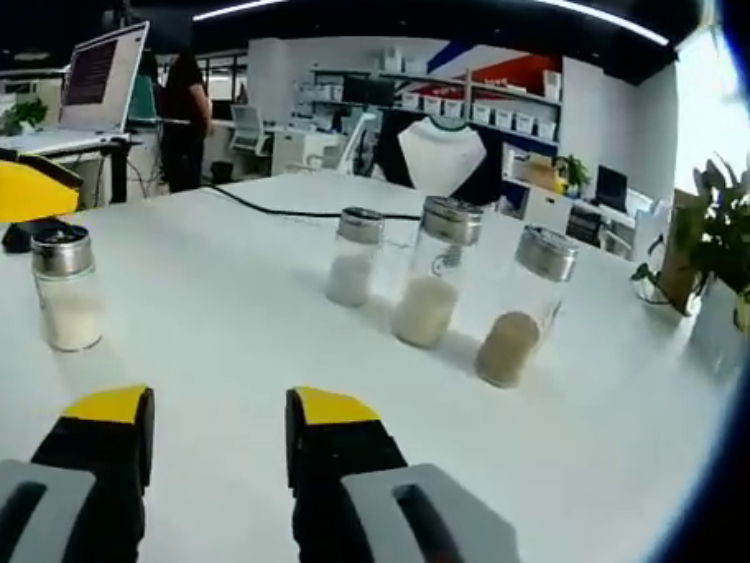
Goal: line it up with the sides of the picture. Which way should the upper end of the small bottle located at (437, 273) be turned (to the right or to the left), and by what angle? turn it to the left by 15 degrees
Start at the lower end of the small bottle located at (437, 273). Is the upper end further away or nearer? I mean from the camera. nearer
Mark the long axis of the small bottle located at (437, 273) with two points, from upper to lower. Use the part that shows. (453, 199) and (414, 345)
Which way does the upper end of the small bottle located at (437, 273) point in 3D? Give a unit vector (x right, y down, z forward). [0.20, -0.89, -0.41]
